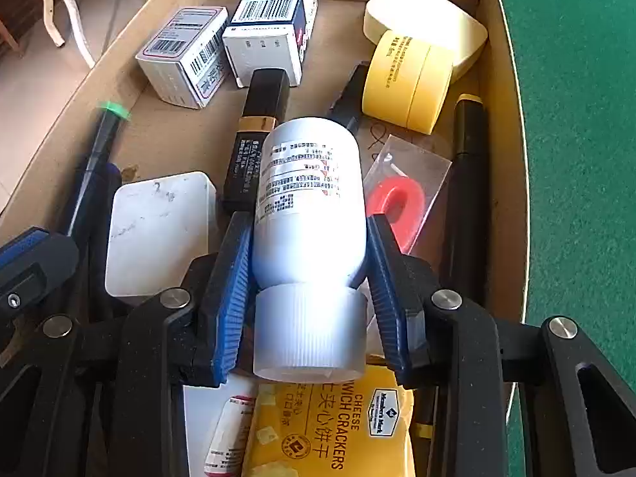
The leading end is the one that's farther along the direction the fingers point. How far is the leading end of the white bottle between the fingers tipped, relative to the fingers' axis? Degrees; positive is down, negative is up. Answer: -43
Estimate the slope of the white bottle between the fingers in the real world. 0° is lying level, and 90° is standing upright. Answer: 7 degrees.
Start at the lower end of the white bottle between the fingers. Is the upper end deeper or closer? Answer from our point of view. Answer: Deeper.
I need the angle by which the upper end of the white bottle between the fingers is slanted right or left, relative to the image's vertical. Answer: 2 degrees left.
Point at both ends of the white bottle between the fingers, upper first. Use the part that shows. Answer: <305, 117> and <315, 382>
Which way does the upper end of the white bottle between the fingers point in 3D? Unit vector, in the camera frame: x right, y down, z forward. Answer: [-0.04, -0.96, 0.28]
